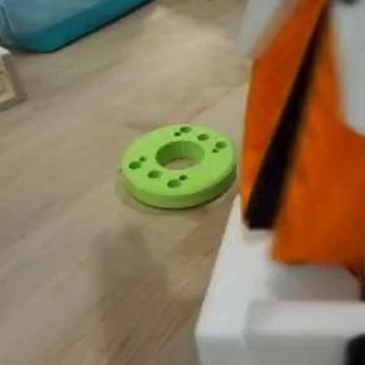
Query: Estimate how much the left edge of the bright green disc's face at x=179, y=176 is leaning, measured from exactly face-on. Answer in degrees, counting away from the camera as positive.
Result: 8
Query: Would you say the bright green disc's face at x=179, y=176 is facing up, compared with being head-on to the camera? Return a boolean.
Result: True
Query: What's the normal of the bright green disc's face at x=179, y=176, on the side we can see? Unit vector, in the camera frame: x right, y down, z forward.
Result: [-0.09, -0.72, -0.69]
